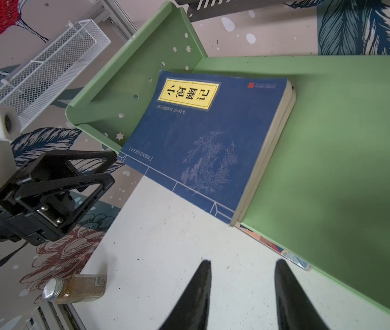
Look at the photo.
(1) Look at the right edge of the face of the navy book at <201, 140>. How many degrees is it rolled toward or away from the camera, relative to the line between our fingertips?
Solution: 25° toward the camera.
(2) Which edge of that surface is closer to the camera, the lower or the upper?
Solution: The lower edge.
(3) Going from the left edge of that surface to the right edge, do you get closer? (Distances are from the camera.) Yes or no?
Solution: Yes.
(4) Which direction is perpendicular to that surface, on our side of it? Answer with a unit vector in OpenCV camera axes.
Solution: (-0.60, -0.37, -0.71)
